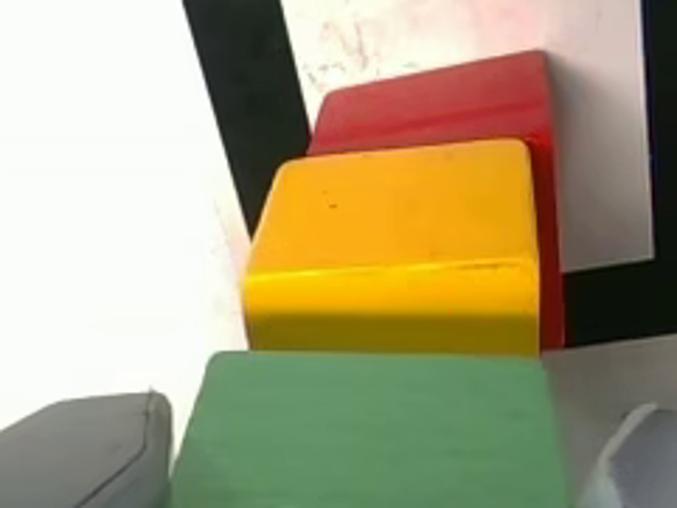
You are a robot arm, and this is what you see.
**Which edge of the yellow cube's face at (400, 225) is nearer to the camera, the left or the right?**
Right

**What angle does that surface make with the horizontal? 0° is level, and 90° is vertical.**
88 deg

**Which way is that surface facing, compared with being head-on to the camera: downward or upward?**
Up

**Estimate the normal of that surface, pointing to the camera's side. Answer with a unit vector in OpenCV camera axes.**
(-0.12, -0.88, -0.46)

